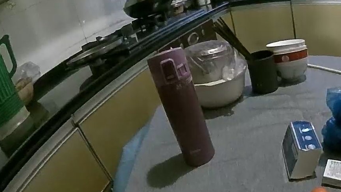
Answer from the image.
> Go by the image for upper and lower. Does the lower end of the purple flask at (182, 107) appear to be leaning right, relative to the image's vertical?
Yes
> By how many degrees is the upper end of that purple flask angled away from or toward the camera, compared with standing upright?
1 deg toward the camera
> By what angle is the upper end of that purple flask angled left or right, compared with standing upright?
0 deg
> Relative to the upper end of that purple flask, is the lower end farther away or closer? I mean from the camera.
Farther away
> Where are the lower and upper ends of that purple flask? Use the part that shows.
(203, 165) and (162, 50)
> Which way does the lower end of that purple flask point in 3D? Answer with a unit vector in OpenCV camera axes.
(0.32, 0.86, 0.40)
